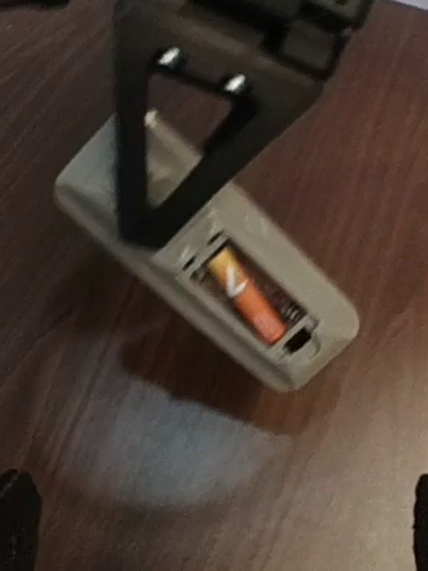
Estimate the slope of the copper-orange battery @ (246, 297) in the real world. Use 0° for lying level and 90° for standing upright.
41°
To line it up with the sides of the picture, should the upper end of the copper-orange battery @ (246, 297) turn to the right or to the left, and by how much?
turn it 36° right
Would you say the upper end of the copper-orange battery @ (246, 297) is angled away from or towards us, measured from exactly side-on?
towards
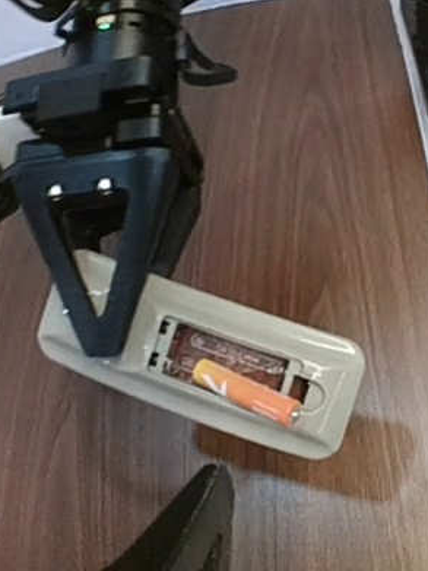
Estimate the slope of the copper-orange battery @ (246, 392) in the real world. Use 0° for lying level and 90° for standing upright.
6°
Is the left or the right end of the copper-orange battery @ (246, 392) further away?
left
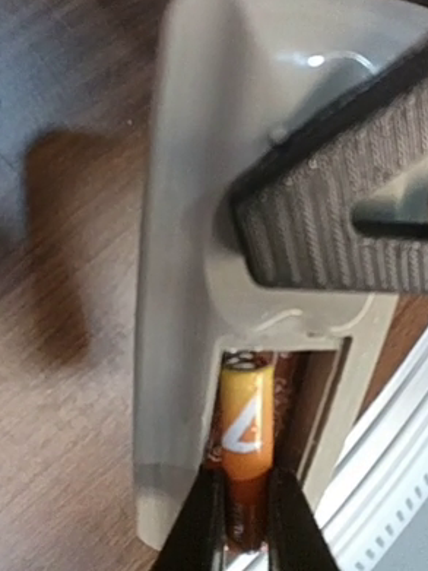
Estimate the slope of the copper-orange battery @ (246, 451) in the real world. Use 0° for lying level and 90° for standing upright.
2°
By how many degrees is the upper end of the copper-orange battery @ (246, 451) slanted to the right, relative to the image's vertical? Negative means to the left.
0
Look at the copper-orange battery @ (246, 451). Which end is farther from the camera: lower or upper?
lower
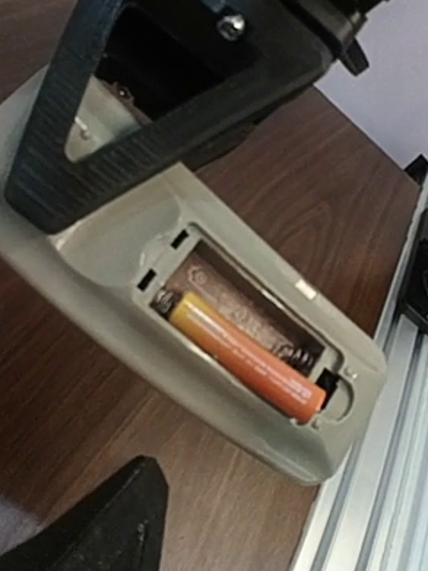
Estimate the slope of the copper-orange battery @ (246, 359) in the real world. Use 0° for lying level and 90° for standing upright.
1°
